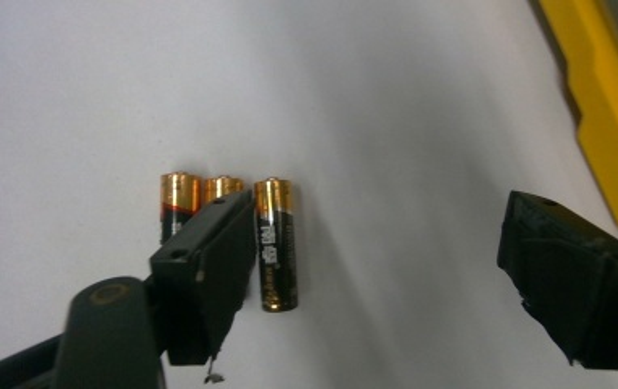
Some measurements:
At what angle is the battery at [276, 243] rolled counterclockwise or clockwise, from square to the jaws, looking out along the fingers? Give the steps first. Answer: Ends: upper [272, 178]; lower [280, 311]
Axis, lower to upper (right, down, forward): (-0.06, -1.00, 0.06)
Fingers: (0.09, -0.31, 0.95)
Result: counterclockwise by 4 deg
